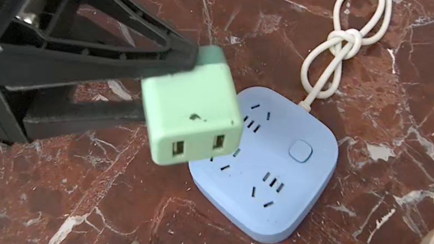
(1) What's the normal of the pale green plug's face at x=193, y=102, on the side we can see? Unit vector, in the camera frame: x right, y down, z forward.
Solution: (0.10, -0.50, -0.86)
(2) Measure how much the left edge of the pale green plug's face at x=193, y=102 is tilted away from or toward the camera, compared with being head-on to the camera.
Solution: Toward the camera by 3 deg.
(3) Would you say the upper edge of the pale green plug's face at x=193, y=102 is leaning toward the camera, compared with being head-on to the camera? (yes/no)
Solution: No.
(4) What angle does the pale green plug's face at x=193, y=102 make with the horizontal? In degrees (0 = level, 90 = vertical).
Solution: 14 deg.
